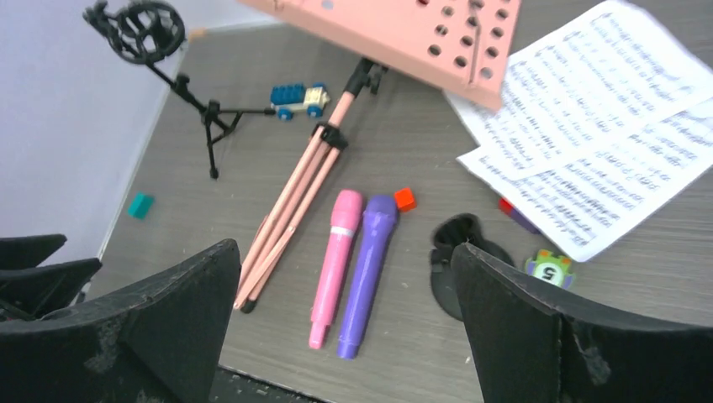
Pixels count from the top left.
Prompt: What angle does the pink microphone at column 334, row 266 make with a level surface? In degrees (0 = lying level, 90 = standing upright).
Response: 4°

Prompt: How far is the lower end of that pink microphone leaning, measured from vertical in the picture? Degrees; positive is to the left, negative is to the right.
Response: 13

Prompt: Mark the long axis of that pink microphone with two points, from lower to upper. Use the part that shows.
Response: column 314, row 348 and column 352, row 190

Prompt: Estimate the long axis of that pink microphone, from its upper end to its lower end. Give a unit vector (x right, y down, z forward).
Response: (-0.22, 0.96, -0.19)

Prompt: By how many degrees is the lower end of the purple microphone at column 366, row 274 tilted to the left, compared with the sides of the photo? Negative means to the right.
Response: 13

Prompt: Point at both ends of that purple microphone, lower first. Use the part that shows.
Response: column 346, row 359 and column 385, row 194

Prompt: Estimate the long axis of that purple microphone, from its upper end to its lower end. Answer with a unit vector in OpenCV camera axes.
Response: (-0.24, 0.95, -0.19)

